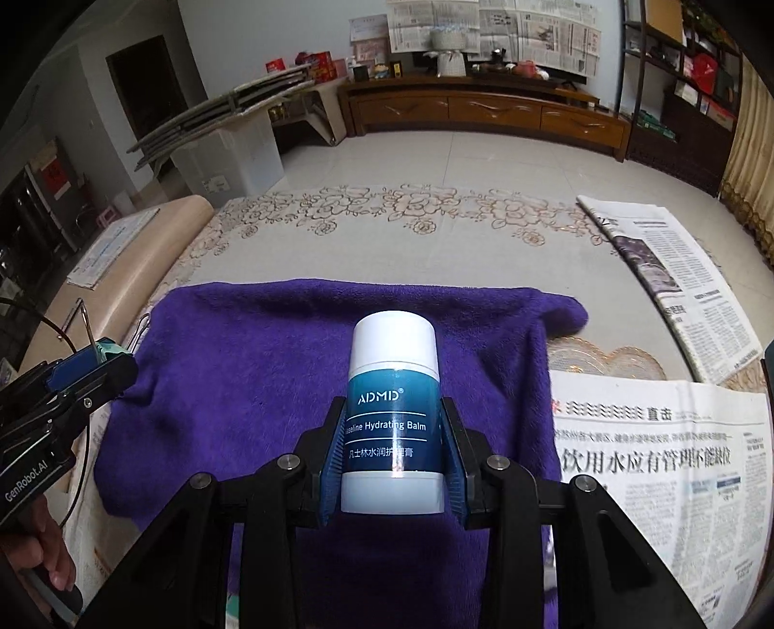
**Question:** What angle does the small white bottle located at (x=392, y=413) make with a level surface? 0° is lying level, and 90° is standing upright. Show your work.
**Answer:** Ends: upper (x=396, y=311); lower (x=388, y=514)
Axis, lower to upper (right, down, forward): (0.05, -0.80, 0.60)
Up: (-0.13, -0.62, -0.77)
Result: 2 degrees

